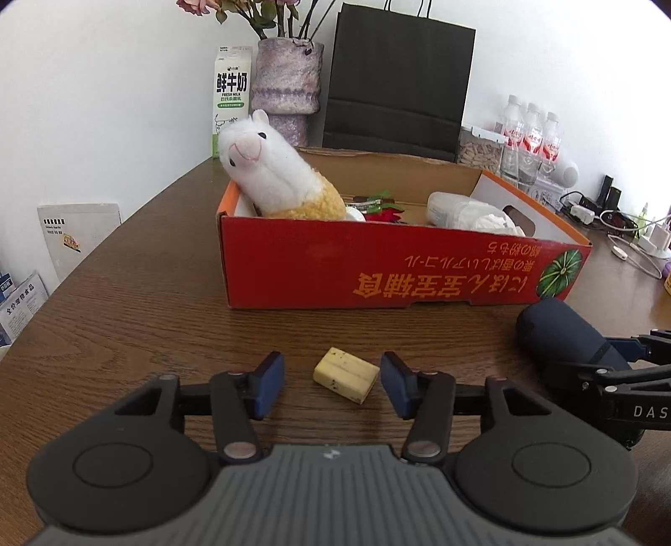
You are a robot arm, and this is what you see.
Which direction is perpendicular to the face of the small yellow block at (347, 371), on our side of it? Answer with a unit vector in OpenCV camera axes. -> (0.06, -0.77, -0.64)
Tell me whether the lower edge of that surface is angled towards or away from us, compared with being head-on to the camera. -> towards us
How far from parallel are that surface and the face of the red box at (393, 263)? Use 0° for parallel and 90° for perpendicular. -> 88 degrees
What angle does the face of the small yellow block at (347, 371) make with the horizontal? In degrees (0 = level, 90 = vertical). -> 7 degrees
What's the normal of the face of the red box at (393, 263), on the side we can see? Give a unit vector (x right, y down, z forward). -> (0.13, 0.61, -0.78)
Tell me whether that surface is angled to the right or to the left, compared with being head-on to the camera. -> to the right
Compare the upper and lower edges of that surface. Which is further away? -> the lower edge
